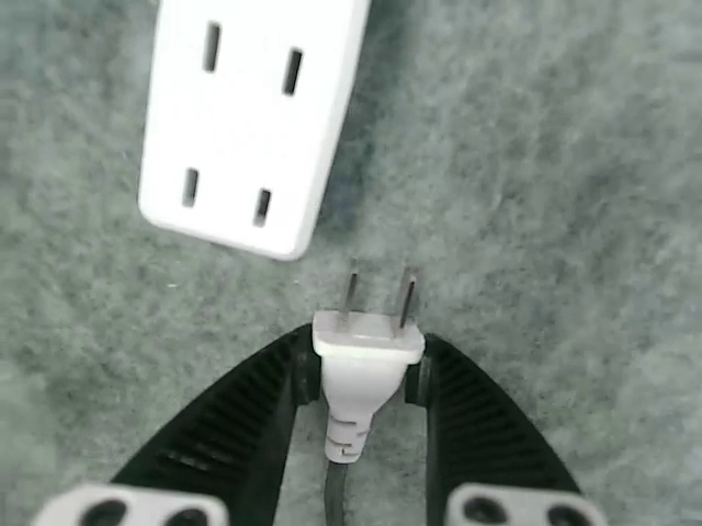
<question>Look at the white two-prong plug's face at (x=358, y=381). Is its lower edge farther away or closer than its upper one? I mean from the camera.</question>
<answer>farther away</answer>
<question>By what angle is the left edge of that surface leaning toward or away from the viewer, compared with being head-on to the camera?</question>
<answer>1° toward the viewer</answer>
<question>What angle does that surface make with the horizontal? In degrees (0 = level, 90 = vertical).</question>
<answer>7°</answer>
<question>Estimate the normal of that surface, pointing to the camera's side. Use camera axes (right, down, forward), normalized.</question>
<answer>[0.00, 0.54, -0.84]</answer>
